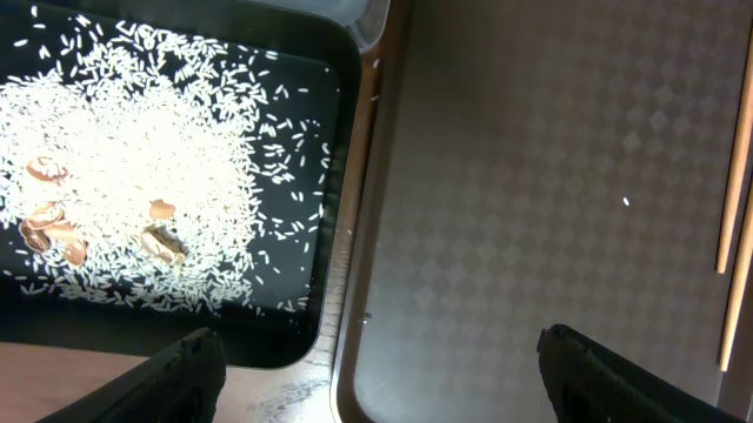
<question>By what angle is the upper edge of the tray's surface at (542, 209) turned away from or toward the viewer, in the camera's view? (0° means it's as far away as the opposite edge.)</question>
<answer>toward the viewer by 4°</answer>
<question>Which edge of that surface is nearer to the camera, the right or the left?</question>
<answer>the left edge</answer>
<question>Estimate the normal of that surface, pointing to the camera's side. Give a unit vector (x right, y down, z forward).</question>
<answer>(0.10, 0.07, -0.99)</answer>
